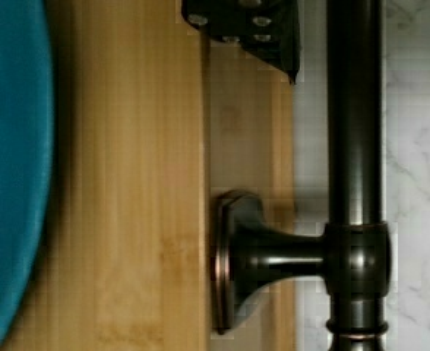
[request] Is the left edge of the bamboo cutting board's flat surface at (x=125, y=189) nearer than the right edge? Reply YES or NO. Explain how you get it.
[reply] Normal (right, down, forward): (-0.37, 0.05, -0.93)
Result: NO
